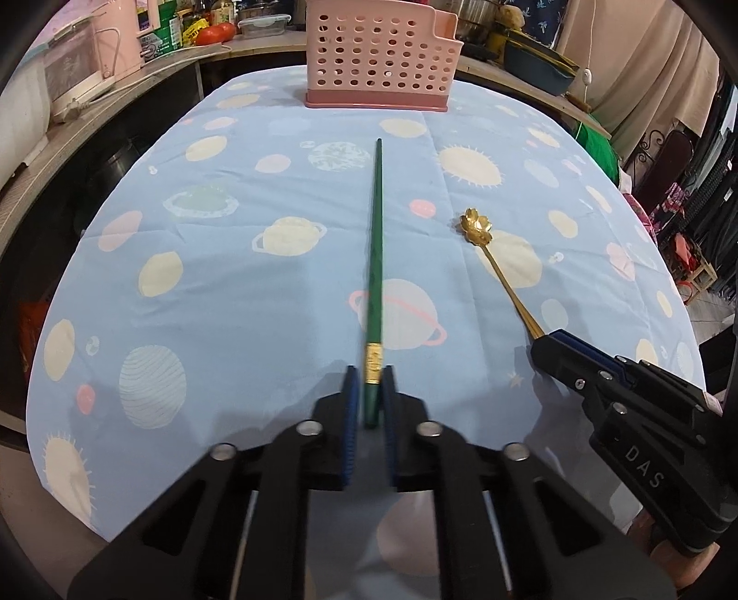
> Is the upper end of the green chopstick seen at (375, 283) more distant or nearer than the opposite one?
more distant
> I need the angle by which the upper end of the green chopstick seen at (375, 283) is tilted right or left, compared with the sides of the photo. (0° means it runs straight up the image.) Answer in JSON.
{"direction": "right", "degrees": 2}
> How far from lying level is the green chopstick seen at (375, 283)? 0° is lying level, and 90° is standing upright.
1 degree
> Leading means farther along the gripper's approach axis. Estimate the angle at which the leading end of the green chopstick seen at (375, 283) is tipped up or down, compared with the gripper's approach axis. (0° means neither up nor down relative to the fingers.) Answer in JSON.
{"direction": "up", "degrees": 44}
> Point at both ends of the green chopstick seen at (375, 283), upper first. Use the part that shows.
(378, 138) and (371, 429)
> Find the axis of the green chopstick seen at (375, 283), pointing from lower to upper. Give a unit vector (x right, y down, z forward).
[0.03, -0.86, 0.52]
